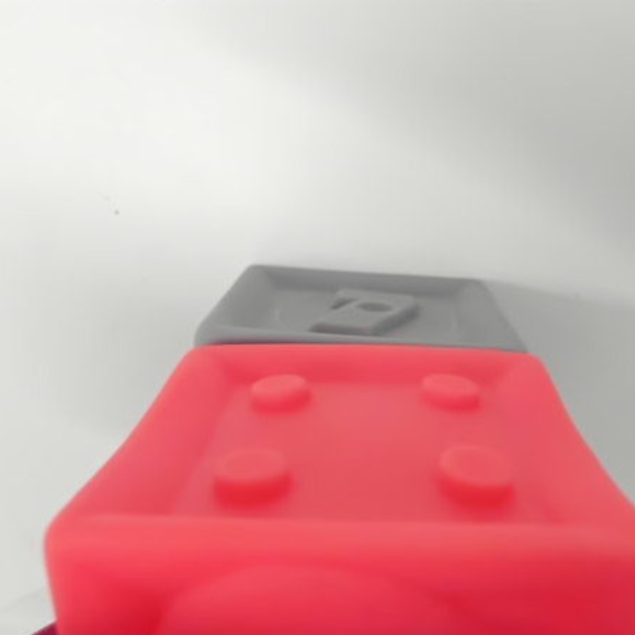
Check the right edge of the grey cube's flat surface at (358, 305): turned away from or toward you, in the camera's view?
Away from me
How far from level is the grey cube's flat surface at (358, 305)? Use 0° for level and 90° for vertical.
90°
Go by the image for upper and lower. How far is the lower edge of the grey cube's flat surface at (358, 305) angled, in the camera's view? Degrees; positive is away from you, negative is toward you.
-76
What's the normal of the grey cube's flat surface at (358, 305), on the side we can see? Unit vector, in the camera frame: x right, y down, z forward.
[0.09, -0.96, -0.26]
